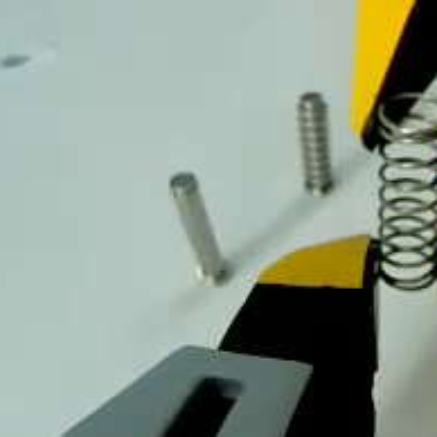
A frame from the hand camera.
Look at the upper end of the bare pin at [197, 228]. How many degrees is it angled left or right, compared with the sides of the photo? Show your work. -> Ends: upper [179, 172]; lower [218, 283]
Result: left by 19°
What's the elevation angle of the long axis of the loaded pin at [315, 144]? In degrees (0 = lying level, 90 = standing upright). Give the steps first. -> Ends: upper [311, 92]; lower [320, 194]
Axis, lower to upper (right, down, forward): (-0.18, -0.71, -0.68)
Up: (-0.19, -0.71, -0.67)
Result: 89°
